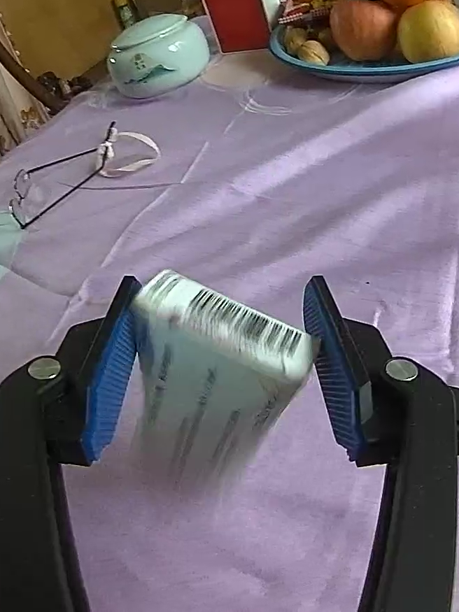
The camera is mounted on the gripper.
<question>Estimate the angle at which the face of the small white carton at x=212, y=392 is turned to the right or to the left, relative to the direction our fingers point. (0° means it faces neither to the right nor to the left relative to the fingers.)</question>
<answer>15 degrees left</answer>
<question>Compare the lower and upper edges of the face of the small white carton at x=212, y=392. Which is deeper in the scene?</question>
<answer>lower</answer>
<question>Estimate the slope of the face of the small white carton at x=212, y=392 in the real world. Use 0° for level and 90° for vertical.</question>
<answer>61 degrees</answer>
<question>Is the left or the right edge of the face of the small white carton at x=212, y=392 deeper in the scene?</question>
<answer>left</answer>
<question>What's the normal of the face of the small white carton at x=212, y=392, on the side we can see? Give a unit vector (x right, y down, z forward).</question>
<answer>[-0.25, 0.42, -0.87]</answer>
